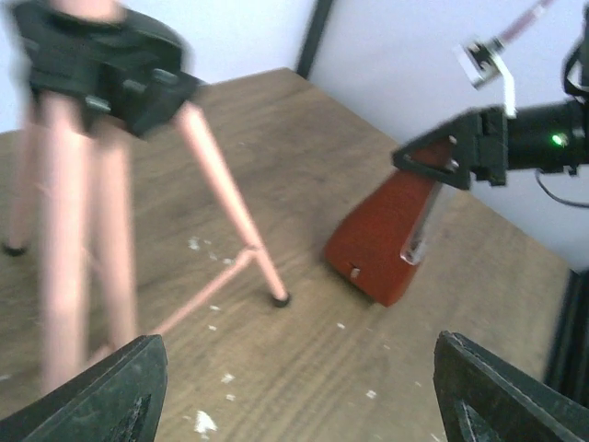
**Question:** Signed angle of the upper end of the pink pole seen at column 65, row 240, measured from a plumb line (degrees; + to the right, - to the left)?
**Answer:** 15

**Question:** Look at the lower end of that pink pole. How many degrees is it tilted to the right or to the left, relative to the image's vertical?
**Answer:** 1° to the left

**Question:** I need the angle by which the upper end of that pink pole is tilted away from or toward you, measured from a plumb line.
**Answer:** 27° away from me

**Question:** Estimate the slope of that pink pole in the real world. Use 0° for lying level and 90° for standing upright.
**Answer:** 60°

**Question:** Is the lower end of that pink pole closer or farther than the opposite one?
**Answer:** farther

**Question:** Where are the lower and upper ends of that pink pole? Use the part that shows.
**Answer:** column 62, row 390 and column 69, row 96

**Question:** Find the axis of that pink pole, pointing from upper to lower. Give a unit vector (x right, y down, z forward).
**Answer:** [-0.19, 0.95, 0.26]

